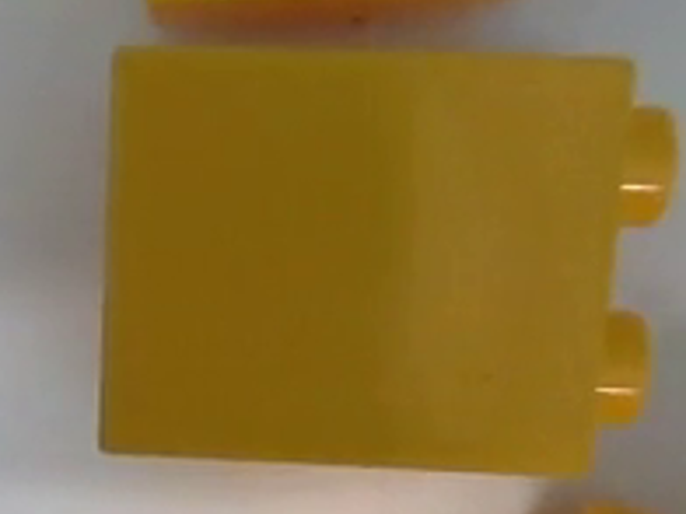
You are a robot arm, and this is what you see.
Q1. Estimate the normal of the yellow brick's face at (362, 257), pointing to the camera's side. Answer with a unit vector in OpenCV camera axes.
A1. [0.10, 0.12, -0.99]

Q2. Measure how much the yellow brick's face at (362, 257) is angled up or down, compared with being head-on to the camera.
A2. Down by 7 deg

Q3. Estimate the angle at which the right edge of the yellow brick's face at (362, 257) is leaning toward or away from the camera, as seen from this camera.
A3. Away from the camera by 7 deg

